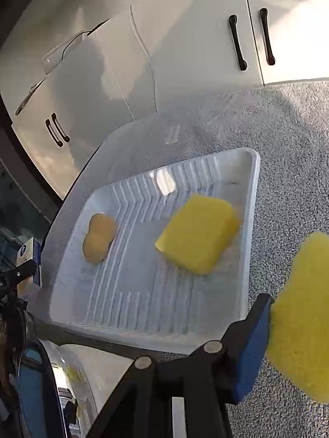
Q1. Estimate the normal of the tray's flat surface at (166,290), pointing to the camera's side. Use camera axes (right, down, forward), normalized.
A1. [-0.55, -0.59, -0.59]

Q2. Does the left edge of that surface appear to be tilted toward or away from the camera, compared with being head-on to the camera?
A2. Away

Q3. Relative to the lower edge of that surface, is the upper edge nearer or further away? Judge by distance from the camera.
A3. Further away

